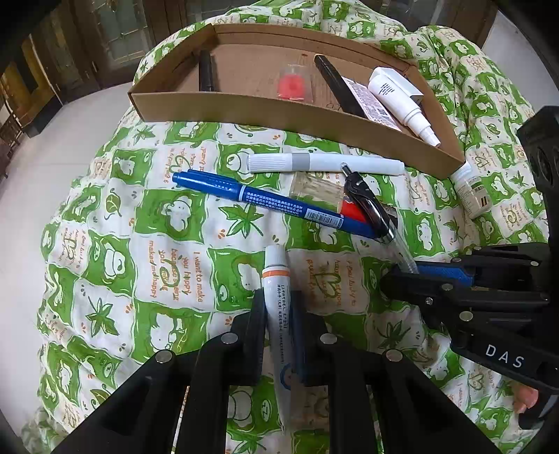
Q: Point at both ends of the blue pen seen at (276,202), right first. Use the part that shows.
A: (378,235) and (173,174)
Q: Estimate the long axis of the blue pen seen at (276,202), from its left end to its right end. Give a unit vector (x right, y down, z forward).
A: x=0.96, y=0.28, z=0.05
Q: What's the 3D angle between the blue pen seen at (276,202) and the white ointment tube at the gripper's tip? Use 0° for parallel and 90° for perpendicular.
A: 71°
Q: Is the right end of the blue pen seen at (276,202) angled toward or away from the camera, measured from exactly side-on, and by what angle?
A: 0°
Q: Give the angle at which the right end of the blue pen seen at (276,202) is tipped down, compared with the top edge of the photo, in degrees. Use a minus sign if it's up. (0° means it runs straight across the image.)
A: 17
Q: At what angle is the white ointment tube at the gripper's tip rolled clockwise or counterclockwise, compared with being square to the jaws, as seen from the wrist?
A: Counterclockwise by 5°
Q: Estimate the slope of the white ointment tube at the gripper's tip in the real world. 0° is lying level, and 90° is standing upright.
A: 3°
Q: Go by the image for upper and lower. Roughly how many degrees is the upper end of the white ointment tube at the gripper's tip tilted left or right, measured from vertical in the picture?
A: Left by 4°
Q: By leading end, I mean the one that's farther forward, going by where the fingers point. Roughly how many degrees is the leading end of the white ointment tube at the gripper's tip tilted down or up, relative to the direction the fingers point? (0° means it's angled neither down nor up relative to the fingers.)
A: Up by 59°
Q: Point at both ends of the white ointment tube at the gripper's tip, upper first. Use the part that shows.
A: (272,244) and (286,429)
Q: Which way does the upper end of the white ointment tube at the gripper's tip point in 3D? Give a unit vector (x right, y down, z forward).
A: x=-0.08, y=-0.94, z=0.32
